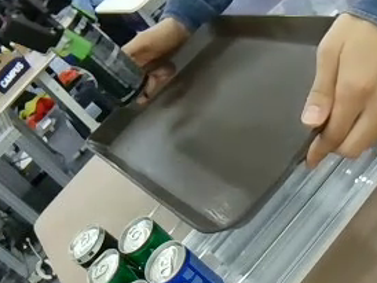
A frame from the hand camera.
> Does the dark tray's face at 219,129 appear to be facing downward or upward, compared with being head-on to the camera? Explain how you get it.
Normal (right, down, forward): (-0.59, -0.65, -0.48)
Result: up
